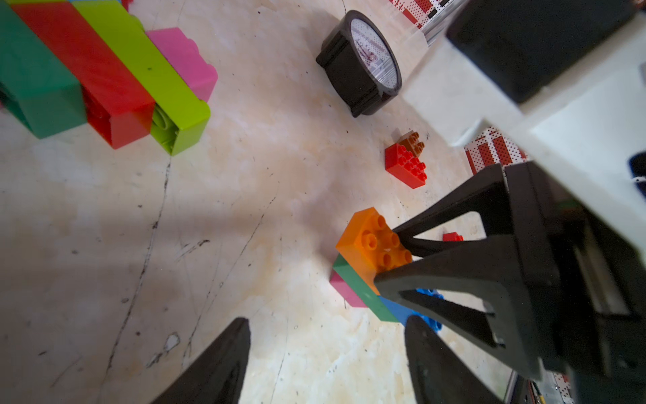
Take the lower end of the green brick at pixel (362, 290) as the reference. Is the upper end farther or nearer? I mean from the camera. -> Nearer.
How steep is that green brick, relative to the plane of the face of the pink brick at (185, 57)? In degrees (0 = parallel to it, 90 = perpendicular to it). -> 1°.
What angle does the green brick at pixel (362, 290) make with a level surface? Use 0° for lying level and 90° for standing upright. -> 1°.
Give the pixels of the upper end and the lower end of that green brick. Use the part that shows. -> (335, 259) and (394, 326)
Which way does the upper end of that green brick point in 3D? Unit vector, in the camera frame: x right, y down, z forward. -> x=-0.64, y=-0.72, z=-0.25
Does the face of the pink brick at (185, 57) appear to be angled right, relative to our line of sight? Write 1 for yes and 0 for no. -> 1
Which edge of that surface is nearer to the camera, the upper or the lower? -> Lower.
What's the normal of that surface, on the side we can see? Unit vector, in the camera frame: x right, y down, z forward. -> x=0.63, y=-0.28, z=-0.72
